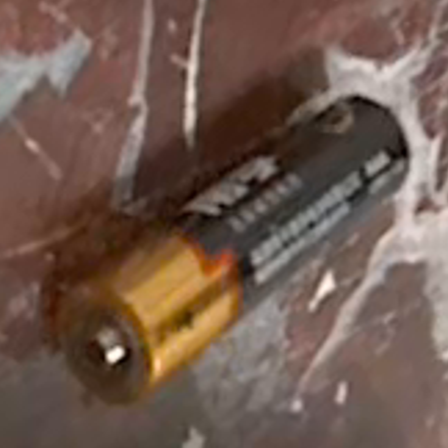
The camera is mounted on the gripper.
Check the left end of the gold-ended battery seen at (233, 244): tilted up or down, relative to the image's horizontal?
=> down
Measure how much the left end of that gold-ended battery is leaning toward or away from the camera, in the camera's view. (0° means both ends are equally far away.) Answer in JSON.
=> {"direction": "toward", "degrees": 47}
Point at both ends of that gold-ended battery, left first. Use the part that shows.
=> (73, 370) and (397, 115)
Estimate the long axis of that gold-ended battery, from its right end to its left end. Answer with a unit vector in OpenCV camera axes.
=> (-0.56, 0.41, -0.73)
